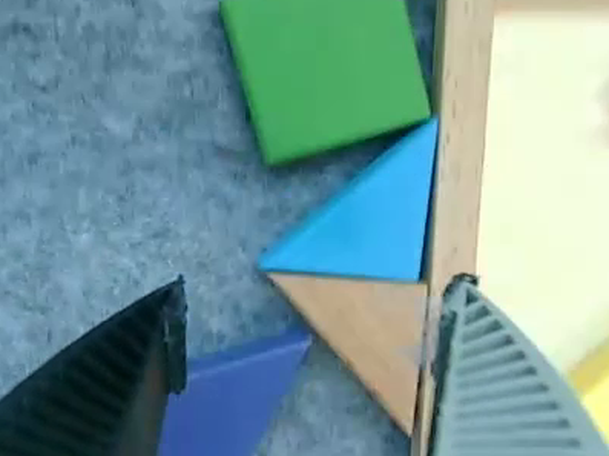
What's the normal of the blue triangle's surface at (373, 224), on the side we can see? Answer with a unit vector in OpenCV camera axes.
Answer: [0.05, 0.23, -0.97]
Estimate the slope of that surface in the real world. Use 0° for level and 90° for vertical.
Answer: 1°
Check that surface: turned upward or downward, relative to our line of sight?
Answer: Down
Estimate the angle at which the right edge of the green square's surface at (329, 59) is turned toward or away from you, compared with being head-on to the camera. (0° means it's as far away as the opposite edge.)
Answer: Away by 6°
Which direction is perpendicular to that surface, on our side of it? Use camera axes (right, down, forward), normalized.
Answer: [0.08, 0.24, -0.97]
